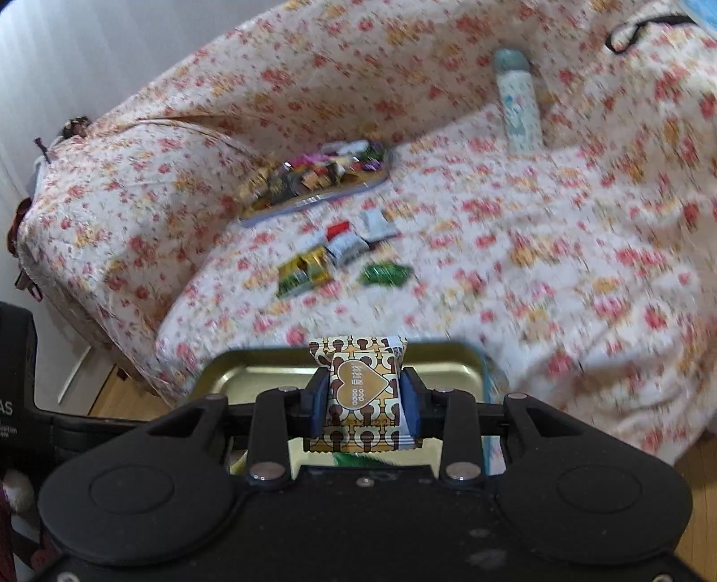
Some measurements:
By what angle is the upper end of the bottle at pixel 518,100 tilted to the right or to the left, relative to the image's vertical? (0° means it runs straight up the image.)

To the left by 11°.

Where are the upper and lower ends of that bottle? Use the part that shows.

506,48 and 526,153

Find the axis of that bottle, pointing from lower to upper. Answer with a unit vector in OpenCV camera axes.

x=-0.21, y=-0.89, z=-0.40

